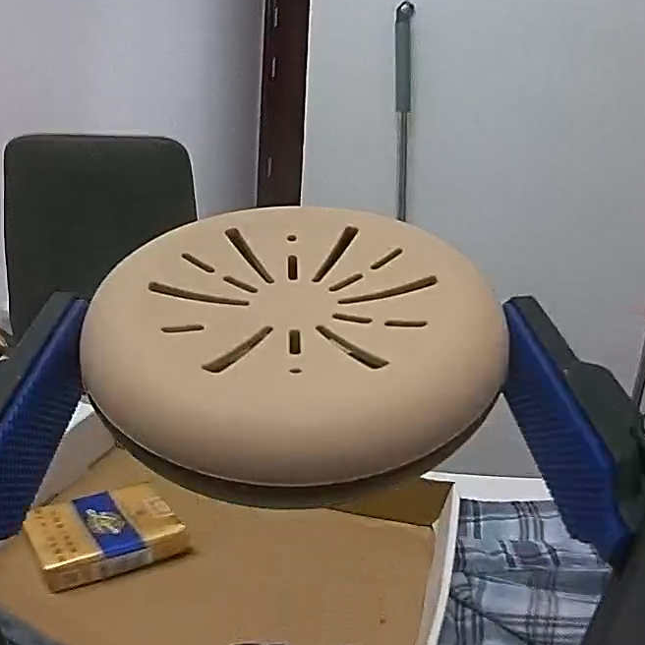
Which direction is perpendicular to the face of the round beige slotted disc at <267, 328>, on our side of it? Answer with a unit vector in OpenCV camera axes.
(0.00, -0.80, -0.60)
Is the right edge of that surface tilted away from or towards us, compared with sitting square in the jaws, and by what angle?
Towards us by 2°.
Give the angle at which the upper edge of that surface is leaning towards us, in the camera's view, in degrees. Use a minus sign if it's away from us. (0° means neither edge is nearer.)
-53
